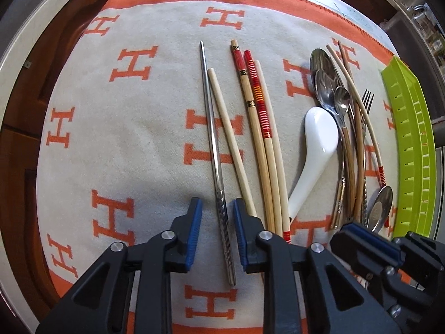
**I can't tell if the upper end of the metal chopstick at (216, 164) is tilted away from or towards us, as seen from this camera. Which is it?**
away from us

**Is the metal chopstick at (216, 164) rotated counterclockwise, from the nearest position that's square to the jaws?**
yep

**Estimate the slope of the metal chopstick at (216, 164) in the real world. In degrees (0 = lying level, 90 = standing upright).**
1 degree

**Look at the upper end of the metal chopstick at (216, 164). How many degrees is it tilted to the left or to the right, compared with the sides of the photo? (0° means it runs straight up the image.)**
7 degrees to the left

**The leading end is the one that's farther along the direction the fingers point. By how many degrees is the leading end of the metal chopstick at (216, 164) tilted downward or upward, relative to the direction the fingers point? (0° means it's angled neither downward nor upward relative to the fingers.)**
66 degrees upward

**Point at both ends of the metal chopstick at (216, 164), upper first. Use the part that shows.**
(201, 41) and (232, 286)

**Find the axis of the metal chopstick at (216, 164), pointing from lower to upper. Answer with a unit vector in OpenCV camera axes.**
(-0.13, -0.99, 0.08)

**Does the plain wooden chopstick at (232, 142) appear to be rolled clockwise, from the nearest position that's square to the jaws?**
nope

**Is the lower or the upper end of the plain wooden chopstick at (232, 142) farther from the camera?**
the upper end

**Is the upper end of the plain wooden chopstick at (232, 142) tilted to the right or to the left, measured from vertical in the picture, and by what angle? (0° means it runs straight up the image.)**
16 degrees to the left

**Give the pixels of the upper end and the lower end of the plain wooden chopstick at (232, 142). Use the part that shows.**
(209, 68) and (252, 217)

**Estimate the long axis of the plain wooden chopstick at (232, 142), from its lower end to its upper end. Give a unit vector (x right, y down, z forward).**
(-0.26, -0.96, 0.07)

